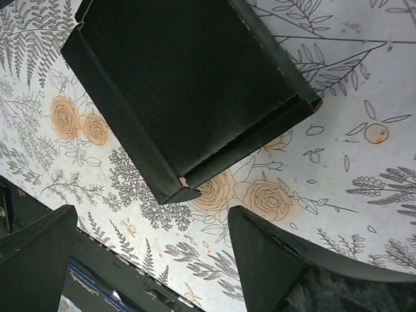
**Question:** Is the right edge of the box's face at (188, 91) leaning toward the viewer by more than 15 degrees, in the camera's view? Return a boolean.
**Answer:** True

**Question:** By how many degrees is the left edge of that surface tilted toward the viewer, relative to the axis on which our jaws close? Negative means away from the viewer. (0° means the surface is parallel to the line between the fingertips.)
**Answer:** -37

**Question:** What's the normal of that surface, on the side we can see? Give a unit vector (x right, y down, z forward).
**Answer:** x=-0.46, y=0.26, z=-0.85

